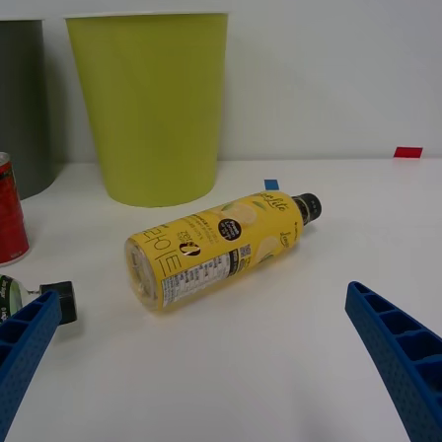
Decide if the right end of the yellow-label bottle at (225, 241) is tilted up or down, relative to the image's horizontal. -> Up
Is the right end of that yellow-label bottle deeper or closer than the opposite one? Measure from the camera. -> Deeper
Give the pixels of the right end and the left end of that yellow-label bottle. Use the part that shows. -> (318, 199) and (132, 283)
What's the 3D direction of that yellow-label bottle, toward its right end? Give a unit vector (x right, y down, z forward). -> (0.78, -0.32, 0.53)
